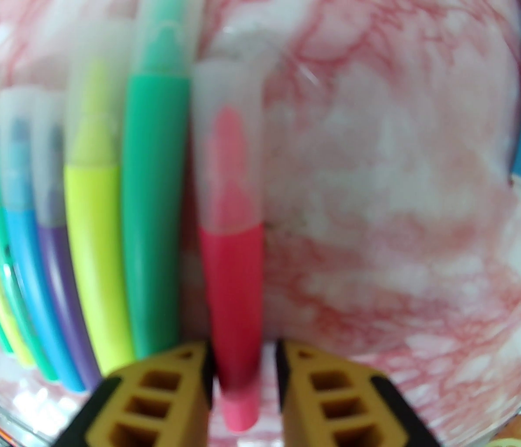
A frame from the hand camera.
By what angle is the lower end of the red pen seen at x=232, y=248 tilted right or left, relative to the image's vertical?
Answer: 3° right
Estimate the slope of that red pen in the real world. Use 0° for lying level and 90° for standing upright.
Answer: 4°
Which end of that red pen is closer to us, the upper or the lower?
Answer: the upper end
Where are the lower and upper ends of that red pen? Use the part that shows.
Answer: x=245, y=431 and x=224, y=59
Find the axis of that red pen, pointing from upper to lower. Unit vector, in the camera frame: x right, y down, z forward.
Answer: x=0.02, y=0.95, z=0.32
